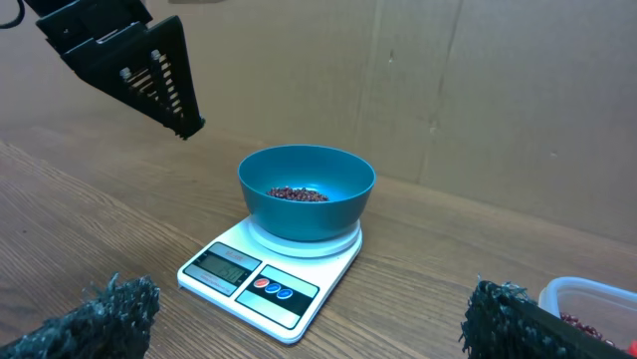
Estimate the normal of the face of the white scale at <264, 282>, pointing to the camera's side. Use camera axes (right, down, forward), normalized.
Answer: [0.02, -0.86, -0.51]
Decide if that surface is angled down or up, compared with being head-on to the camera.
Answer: up
